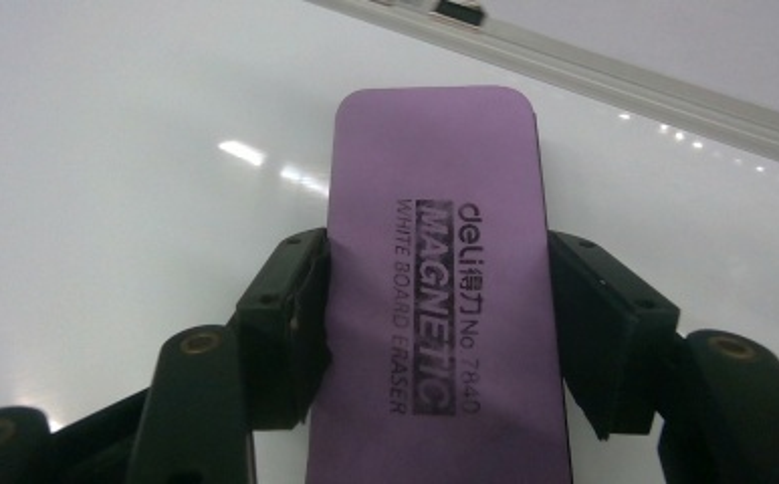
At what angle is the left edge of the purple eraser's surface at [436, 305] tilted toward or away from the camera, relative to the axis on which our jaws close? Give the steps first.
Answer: Normal (right, down, forward): [-0.09, -0.26, -0.96]
Line between the fingertips: [1.00, 0.01, 0.00]
Result: Away by 5°
